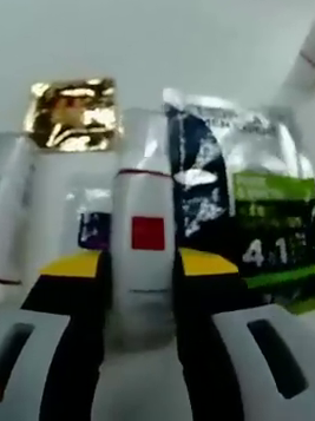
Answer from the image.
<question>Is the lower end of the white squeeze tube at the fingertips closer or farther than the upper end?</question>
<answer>closer</answer>
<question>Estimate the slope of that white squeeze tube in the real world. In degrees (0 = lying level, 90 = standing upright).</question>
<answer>4°</answer>
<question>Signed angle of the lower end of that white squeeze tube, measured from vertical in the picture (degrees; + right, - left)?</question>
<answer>-1</answer>
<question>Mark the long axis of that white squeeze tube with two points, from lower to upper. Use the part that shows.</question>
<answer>x=139, y=349 and x=143, y=109</answer>
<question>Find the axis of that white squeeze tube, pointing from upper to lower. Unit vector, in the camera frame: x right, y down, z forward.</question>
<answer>x=0.02, y=0.95, z=-0.33</answer>
